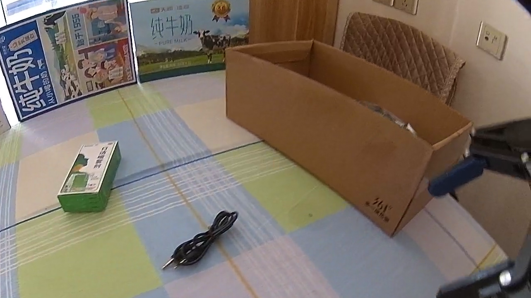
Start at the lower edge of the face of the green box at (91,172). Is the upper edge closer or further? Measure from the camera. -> further
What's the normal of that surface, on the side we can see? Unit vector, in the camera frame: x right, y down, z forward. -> (0.13, -0.84, -0.53)
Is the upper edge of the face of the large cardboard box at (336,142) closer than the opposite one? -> yes
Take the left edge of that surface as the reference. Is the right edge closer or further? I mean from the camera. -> closer
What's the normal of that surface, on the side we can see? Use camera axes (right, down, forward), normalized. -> (-0.73, 0.32, -0.60)
